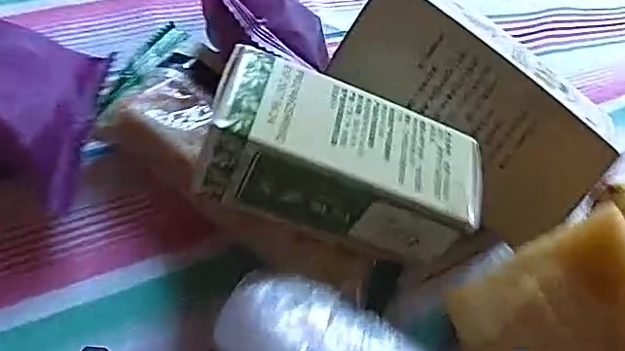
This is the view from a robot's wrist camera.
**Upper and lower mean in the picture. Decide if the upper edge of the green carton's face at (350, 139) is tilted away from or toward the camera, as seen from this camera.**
Away from the camera

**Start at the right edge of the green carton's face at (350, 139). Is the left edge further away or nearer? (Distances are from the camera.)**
Nearer

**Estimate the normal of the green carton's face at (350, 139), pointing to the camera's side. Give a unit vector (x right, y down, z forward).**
(0.34, -0.51, -0.79)

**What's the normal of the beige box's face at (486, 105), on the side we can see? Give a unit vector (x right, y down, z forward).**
(-0.34, 0.25, -0.91)

